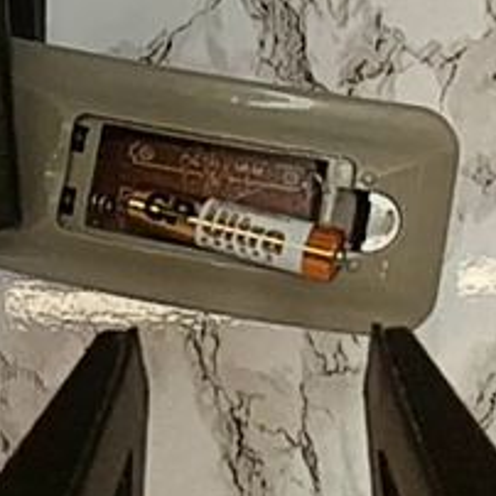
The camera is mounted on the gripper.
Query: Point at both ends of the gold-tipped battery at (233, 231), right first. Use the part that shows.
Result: (342, 258) and (125, 202)
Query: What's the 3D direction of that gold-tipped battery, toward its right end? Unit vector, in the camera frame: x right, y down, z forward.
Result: x=0.96, y=0.25, z=-0.12
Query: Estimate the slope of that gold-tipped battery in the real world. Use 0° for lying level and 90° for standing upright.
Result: 9 degrees
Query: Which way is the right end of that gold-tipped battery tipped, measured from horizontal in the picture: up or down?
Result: down
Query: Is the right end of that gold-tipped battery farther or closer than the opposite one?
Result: closer
